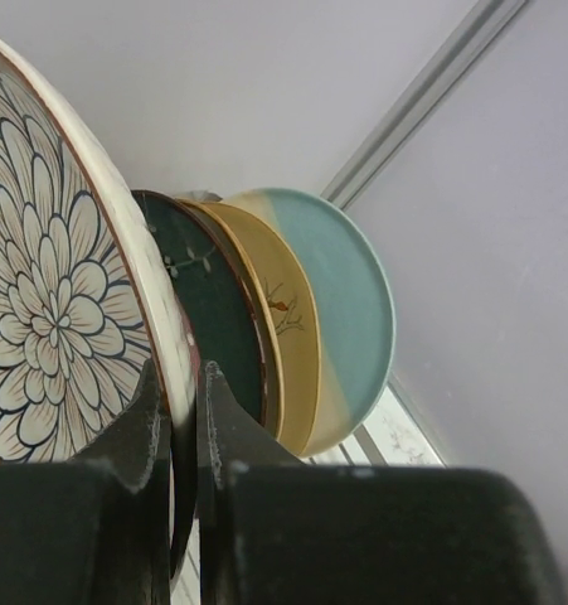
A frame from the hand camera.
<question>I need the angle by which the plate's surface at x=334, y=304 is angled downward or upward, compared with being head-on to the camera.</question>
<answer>0°</answer>
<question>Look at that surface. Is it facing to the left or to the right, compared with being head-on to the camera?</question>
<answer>left</answer>
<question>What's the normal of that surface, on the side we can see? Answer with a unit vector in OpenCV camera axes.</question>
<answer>x=-0.43, y=0.00, z=-0.90</answer>
